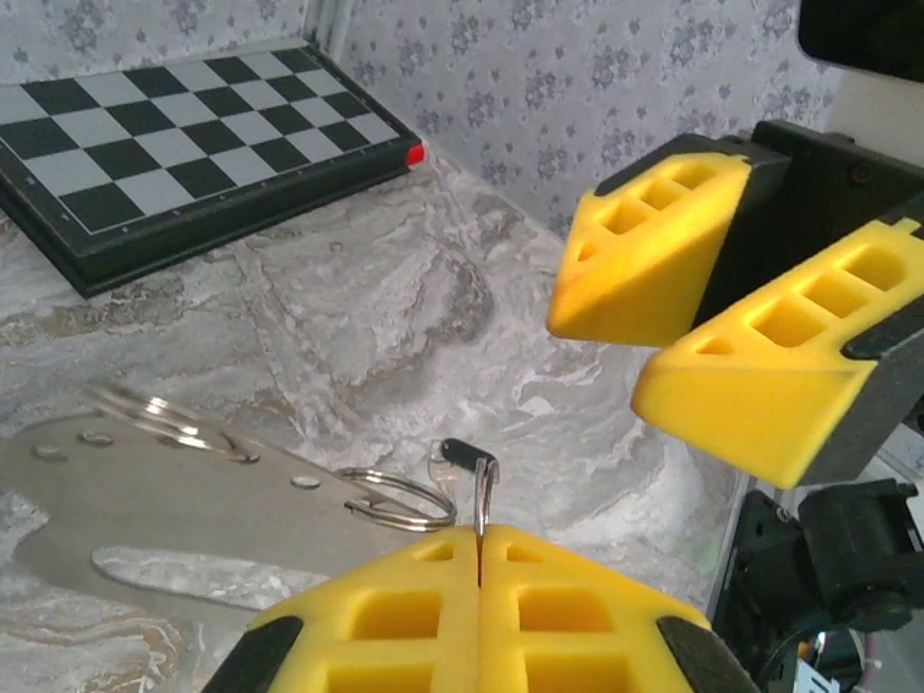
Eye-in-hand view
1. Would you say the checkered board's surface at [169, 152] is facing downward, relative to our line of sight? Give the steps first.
Normal (right, down, forward): x=0.38, y=-0.57, z=-0.73
Result: no
